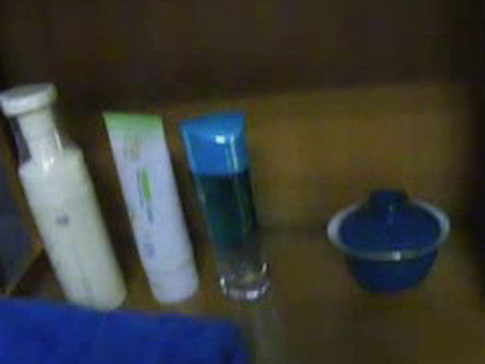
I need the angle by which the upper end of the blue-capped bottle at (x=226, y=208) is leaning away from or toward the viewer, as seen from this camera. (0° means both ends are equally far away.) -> Toward by 27 deg.
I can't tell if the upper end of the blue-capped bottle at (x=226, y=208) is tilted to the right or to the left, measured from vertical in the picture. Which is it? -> Left.
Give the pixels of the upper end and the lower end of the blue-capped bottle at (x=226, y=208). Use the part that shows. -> (x=207, y=114) and (x=248, y=303)
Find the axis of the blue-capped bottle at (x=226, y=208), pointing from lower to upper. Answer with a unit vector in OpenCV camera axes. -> (-0.16, -0.90, -0.41)
